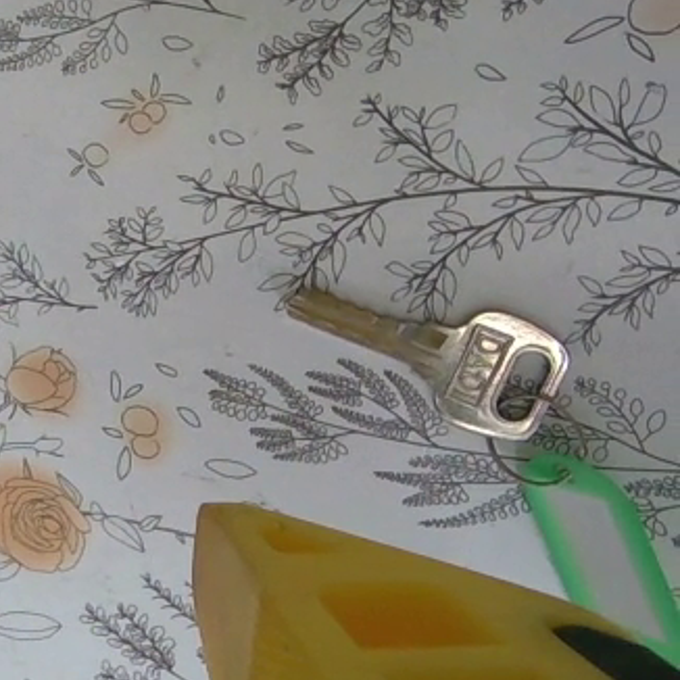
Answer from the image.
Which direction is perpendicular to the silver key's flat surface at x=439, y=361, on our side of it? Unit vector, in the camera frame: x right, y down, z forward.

[-0.05, 0.26, -0.96]

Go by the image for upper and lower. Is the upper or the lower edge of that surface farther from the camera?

the lower edge

